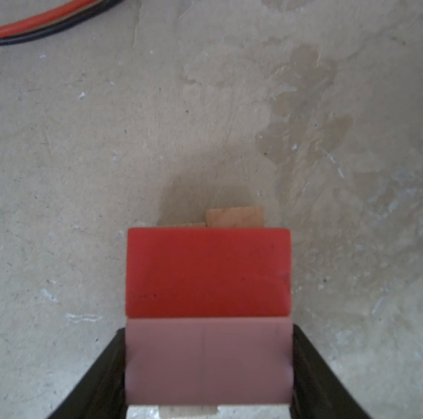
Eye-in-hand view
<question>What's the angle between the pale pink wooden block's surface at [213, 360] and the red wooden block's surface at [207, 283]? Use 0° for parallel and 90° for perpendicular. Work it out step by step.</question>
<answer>Normal (right, down, forward): (0.06, -0.11, -0.99)
Other normal: (0.05, -0.07, -1.00)
Result: 2°.</answer>
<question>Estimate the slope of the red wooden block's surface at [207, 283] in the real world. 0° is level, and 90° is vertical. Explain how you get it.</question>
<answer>Normal (right, down, forward): (0.05, -0.07, -1.00)
Up: (0.05, -0.03, -1.00)
Result: 2°.</answer>
